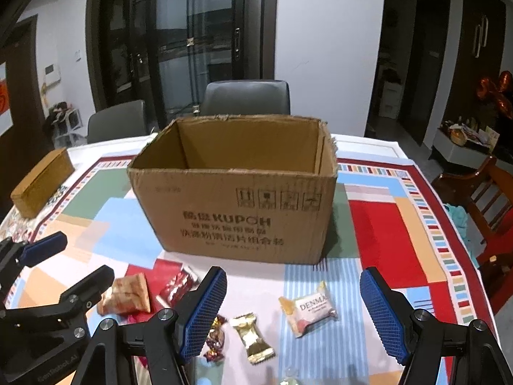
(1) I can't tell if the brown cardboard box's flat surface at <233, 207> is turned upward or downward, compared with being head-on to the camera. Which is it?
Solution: downward
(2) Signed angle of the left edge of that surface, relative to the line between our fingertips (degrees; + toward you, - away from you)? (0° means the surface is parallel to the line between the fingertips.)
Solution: -2
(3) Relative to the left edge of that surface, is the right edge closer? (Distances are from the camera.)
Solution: yes
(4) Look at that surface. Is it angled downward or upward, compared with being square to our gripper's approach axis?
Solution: downward
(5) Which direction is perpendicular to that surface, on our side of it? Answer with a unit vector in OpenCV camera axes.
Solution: [-0.16, 0.65, -0.75]
